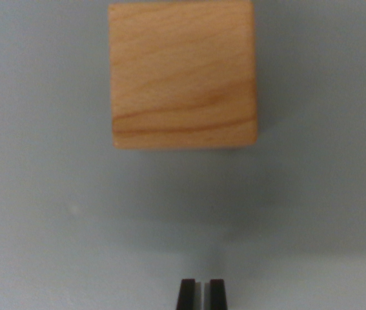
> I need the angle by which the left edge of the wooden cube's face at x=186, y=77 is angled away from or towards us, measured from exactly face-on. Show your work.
Normal (right, down, forward): x=-0.05, y=0.02, z=-1.00
Result: 2° away.
